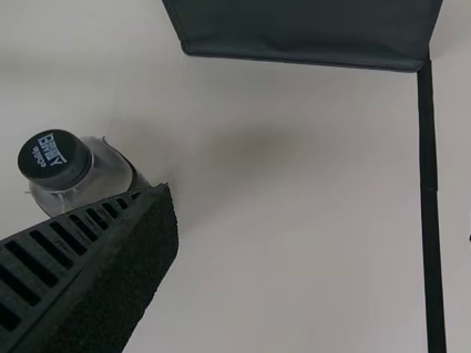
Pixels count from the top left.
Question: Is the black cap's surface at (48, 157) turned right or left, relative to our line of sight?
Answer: Left

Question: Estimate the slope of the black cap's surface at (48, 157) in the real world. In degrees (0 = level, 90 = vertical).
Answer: 1 degree

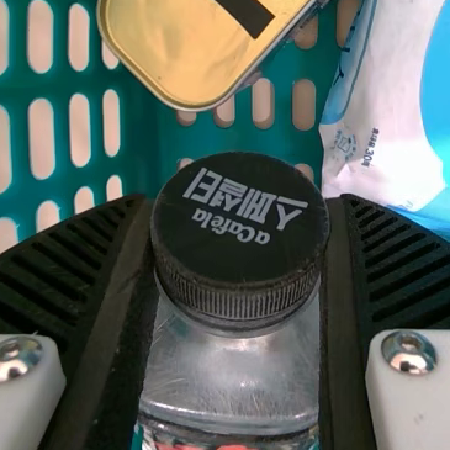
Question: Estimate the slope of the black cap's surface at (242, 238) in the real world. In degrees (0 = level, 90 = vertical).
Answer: 55 degrees

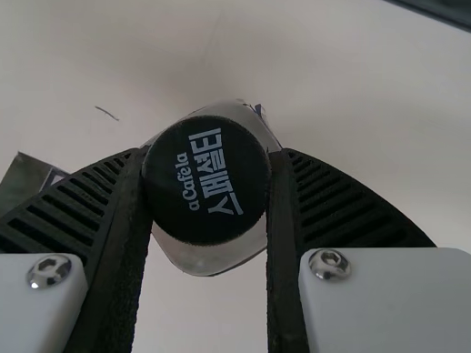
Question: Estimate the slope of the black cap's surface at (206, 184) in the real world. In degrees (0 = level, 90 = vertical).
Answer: 14 degrees

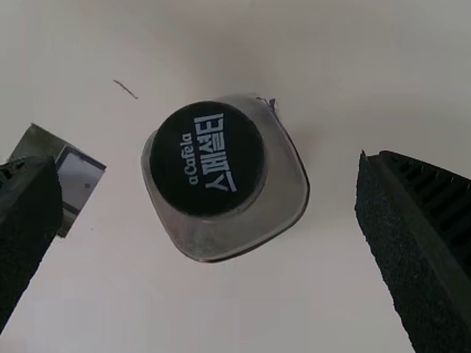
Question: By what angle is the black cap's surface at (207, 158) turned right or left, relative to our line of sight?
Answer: 9 degrees left

